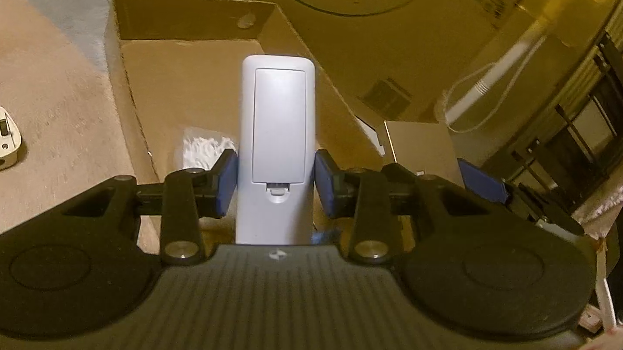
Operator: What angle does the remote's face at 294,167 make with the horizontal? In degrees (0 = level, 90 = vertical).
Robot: 43°
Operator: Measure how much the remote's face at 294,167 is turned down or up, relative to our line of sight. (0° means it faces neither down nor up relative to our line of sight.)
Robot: 5° down
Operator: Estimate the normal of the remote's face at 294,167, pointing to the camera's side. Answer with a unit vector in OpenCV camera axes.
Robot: (0.12, 0.11, -0.99)
